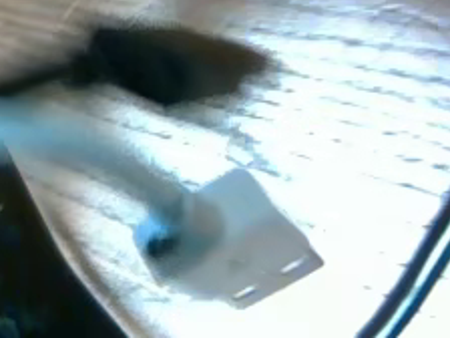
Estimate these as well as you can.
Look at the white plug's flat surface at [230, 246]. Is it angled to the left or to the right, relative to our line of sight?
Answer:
To the left
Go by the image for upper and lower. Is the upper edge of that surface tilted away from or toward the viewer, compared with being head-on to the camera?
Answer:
Toward the viewer
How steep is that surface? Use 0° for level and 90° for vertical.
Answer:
0°
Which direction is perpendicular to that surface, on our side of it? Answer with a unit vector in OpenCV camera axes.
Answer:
x=-0.35, y=0.37, z=-0.86
